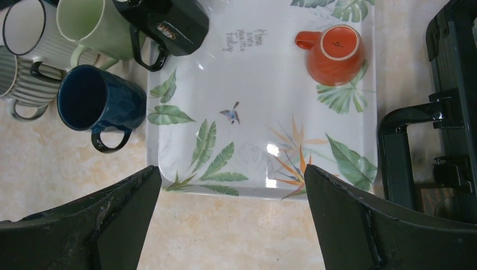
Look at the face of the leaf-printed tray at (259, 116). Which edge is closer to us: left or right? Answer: right
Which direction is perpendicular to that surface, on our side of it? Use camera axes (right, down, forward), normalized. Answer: x=-0.30, y=-0.05, z=-0.95
